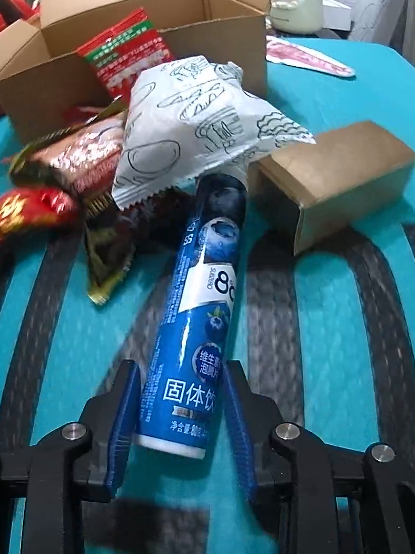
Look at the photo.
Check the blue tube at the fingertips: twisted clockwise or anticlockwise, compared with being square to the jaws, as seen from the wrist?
clockwise
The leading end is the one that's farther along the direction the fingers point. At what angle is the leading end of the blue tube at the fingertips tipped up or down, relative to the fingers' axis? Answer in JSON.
{"direction": "up", "degrees": 49}
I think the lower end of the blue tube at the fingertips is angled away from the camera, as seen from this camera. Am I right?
no
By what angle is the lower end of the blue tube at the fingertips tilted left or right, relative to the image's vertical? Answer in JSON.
{"direction": "left", "degrees": 11}
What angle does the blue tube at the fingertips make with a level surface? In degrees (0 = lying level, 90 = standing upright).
4 degrees
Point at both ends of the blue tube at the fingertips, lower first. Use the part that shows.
x=168, y=454 and x=225, y=174
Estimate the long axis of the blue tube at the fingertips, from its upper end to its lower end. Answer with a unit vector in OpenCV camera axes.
(-0.17, 0.87, -0.47)
